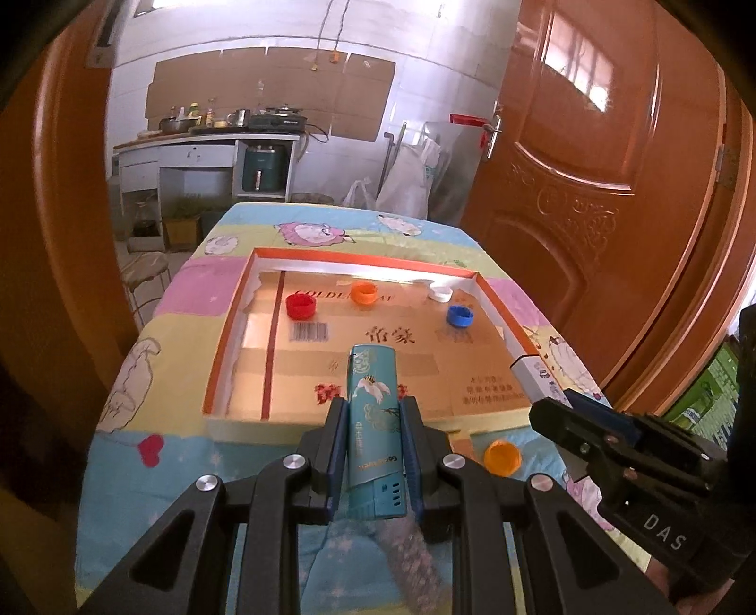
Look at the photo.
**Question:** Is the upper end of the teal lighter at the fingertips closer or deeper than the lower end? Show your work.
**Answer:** Ends: upper (370,344); lower (380,519)
Axis, lower to upper (right, down, forward): x=-0.06, y=-0.72, z=0.69
Result: Deeper.

